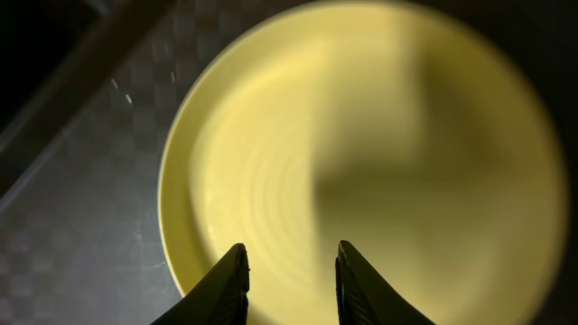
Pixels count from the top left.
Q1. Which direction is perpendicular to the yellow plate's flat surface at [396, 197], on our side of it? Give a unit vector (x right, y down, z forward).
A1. x=0.01, y=0.04, z=-1.00

